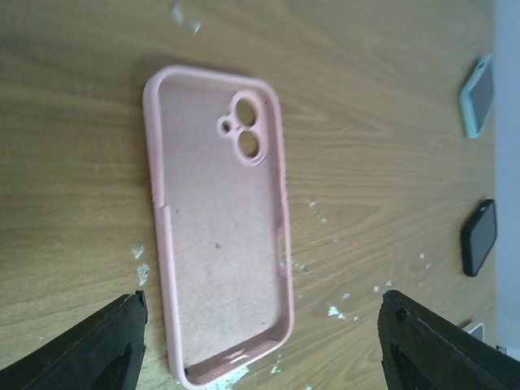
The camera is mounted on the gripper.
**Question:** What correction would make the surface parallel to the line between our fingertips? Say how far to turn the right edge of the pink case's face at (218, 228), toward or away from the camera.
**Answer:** turn it toward the camera by 42°

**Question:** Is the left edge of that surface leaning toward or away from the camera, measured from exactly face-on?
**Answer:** toward the camera

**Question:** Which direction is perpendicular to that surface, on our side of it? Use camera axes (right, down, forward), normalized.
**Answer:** x=0.66, y=0.00, z=-0.75

